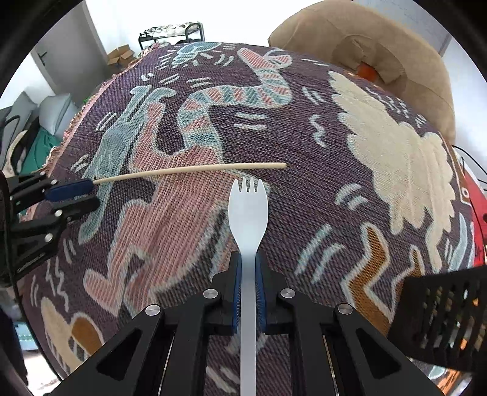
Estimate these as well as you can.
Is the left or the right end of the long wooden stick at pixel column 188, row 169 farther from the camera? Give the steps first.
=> Ends: left column 93, row 182; right column 286, row 165
Axis, right to left (right, down, forward): x=-1.00, y=0.03, z=0.08
Result: The left end.
